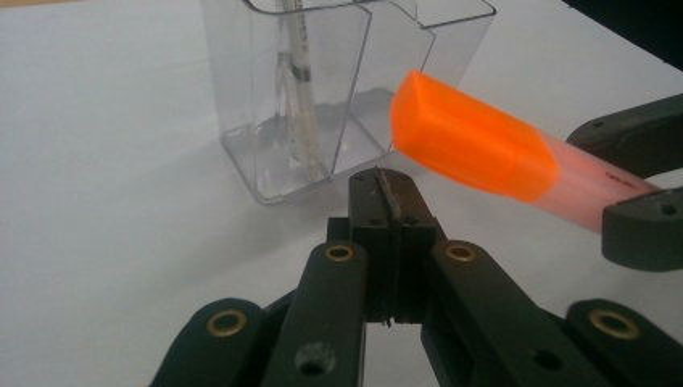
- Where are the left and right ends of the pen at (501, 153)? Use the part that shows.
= (391, 104) and (639, 214)
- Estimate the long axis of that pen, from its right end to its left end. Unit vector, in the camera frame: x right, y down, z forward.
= [-0.92, -0.33, -0.22]
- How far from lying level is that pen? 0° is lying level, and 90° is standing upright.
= 13 degrees
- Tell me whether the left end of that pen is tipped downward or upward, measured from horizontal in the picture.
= upward
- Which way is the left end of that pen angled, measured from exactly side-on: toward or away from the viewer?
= toward the viewer
